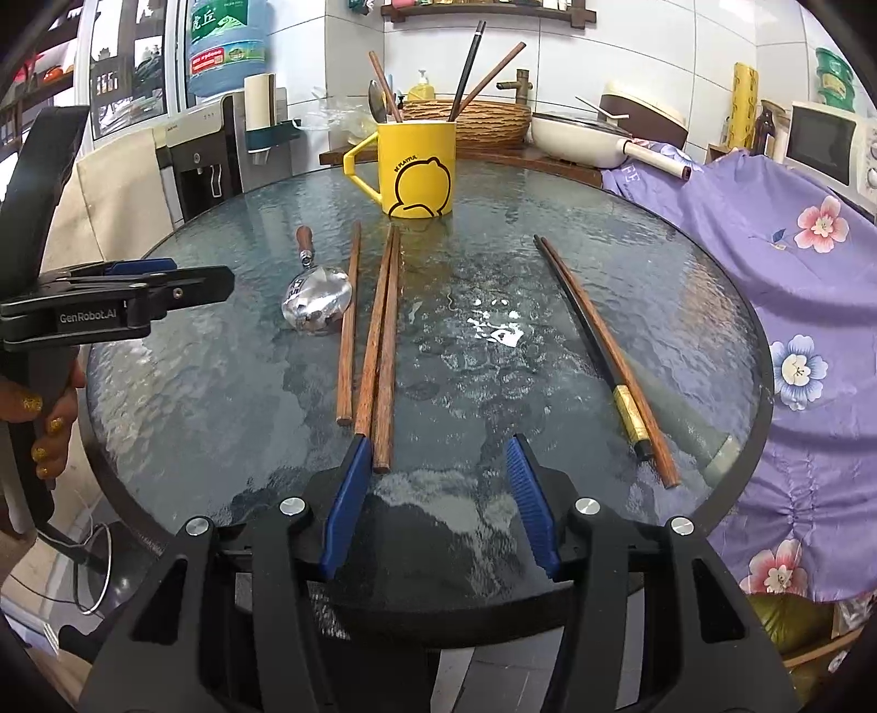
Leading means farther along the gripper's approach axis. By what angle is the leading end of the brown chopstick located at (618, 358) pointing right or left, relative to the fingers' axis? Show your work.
Ends: upper (542, 238); lower (676, 486)
Axis, lower to upper (right, down, forward): x=0.00, y=-0.66, z=0.75
Fingers: x=0.00, y=-0.26, z=0.96
Result: 0 deg

